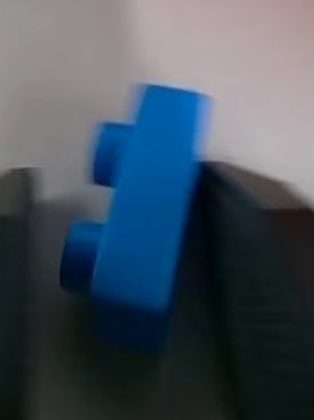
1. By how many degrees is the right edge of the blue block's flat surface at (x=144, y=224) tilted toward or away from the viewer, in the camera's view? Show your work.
Normal (right, down, forward): [0.08, -0.44, -0.90]
Result: away by 4°
